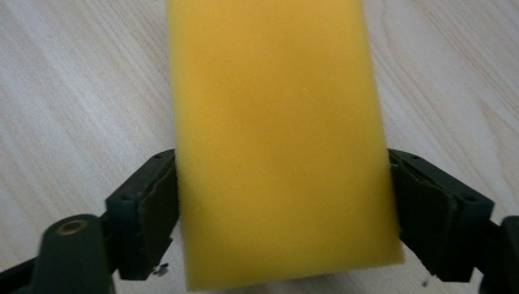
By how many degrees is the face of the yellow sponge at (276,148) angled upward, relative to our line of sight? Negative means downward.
5

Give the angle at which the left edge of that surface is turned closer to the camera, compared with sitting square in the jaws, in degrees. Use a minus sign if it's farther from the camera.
0

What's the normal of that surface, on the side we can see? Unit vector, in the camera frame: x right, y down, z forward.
(0.01, -0.10, -1.00)

